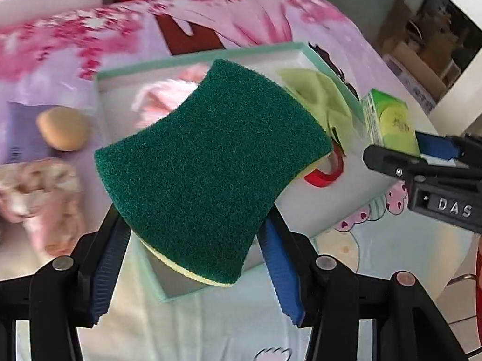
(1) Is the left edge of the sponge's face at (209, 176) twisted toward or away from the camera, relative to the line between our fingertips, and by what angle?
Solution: toward the camera by 5°
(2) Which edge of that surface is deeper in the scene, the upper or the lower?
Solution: the upper edge
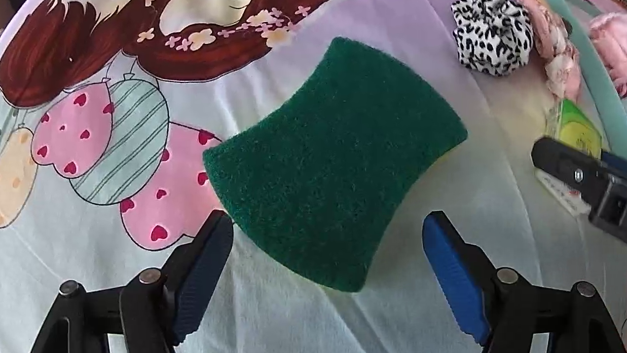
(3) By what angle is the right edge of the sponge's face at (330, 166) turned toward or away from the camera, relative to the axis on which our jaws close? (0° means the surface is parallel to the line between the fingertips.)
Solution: away from the camera by 5°
